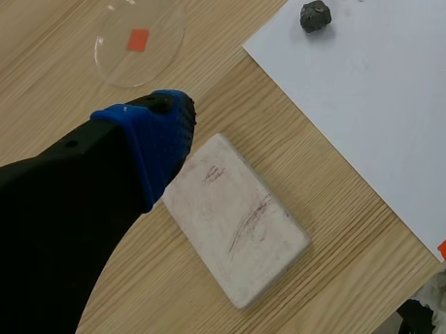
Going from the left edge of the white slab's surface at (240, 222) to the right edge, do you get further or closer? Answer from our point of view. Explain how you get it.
Normal (right, down, forward): [-0.47, -0.16, -0.87]
Result: closer
